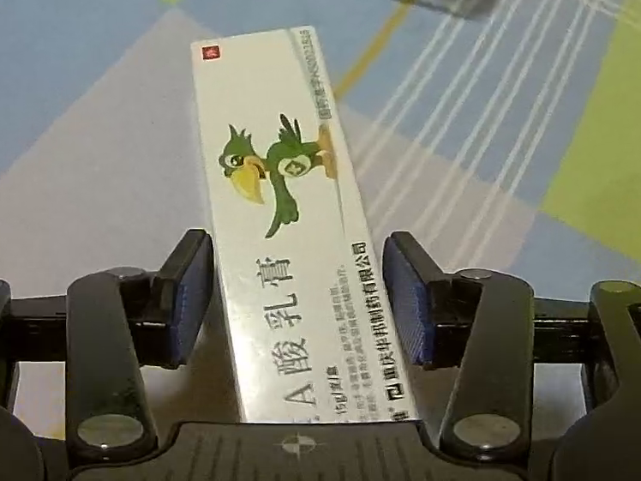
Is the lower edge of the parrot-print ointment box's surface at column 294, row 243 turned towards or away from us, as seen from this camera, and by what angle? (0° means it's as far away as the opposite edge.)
23° towards.
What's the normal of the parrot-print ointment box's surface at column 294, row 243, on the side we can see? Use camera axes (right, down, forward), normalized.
x=0.03, y=-0.40, z=-0.92
